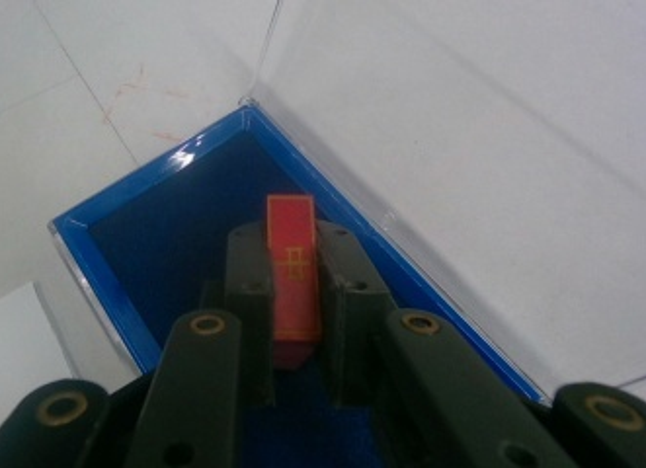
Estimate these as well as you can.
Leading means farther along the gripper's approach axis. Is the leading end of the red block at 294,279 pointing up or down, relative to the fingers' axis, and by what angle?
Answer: Up by 45°
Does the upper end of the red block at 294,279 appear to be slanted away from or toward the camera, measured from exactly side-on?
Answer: Away from the camera
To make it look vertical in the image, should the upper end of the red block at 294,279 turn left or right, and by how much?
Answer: Turn it right by 2°
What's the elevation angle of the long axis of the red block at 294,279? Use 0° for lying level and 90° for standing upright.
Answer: 1°
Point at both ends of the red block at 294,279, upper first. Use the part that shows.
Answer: 291,195 and 298,367
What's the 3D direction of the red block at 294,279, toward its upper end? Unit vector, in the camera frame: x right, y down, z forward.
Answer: x=-0.07, y=-0.89, z=0.44
